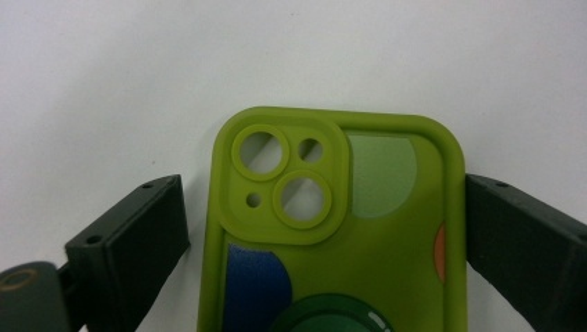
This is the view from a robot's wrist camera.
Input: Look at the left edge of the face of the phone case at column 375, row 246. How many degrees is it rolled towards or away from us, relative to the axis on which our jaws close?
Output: Away from us by 1°.
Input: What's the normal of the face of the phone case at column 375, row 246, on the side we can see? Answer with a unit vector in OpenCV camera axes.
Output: (-0.02, -0.11, -0.99)
